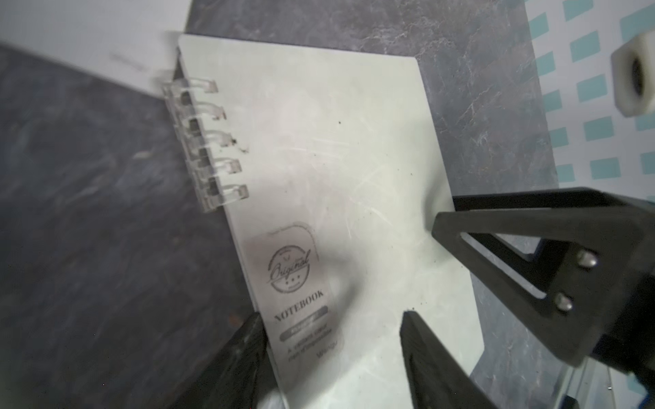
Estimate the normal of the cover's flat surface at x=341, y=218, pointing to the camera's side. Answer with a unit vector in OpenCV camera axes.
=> [0.53, -0.05, -0.85]
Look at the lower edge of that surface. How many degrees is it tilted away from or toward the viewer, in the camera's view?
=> 0 degrees
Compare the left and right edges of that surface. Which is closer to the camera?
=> left
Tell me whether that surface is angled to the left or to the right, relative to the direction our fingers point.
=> right
